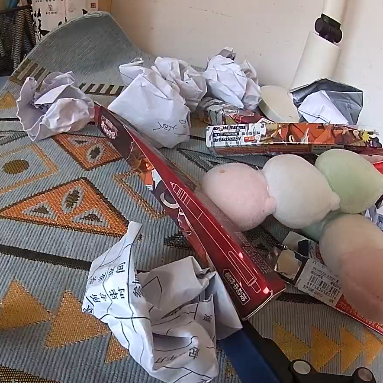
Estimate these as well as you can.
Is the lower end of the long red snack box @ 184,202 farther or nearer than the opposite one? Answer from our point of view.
nearer
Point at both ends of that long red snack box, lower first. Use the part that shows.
264,306 and 93,107
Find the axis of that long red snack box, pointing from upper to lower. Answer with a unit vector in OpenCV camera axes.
(0.57, 0.61, -0.55)
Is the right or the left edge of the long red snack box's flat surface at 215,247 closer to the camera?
right
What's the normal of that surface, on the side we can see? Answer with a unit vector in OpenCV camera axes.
(-0.70, -0.04, -0.71)
